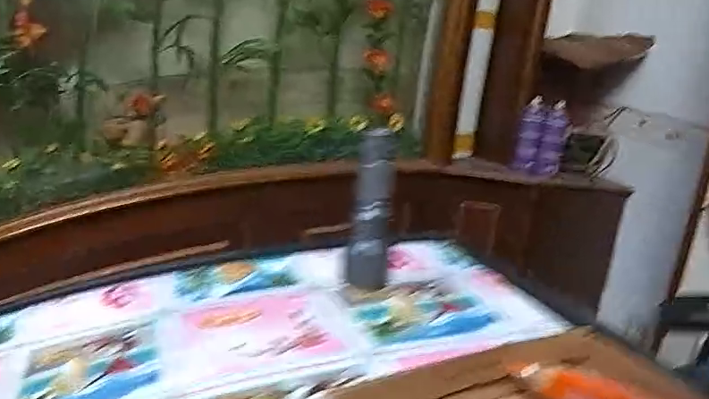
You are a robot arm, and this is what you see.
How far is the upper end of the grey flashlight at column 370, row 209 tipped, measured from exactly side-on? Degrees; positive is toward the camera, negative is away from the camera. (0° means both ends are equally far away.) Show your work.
Ends: upper column 382, row 128; lower column 362, row 291
Axis, lower to upper (right, down, forward): [0.08, -0.99, -0.14]
Result: 9
